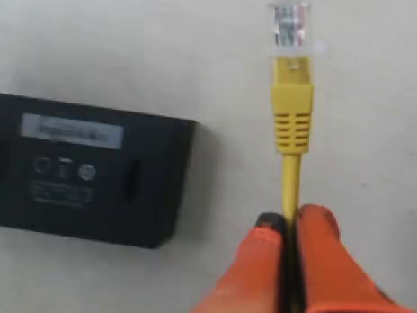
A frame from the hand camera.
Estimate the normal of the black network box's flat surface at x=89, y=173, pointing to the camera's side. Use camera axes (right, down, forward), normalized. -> (-0.21, 0.07, -0.97)
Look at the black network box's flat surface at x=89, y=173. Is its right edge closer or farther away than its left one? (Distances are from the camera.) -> Closer.
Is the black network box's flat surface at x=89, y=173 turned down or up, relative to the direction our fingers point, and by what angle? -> Up by 20 degrees.
